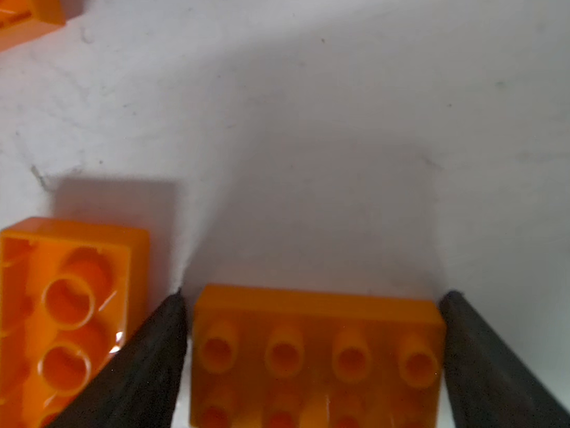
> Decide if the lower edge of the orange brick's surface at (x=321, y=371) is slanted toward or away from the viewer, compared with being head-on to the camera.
away
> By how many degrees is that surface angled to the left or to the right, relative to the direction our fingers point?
2 degrees right
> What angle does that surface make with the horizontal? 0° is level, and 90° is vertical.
6 degrees
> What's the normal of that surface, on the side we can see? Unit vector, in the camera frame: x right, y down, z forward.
(-0.05, 0.25, -0.97)
